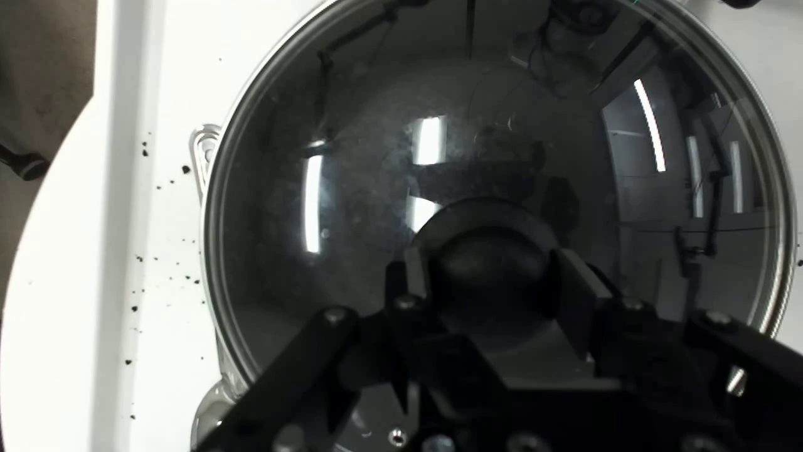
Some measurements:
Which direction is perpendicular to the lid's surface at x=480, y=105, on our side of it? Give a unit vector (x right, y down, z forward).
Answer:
(-0.08, 0.11, -0.99)
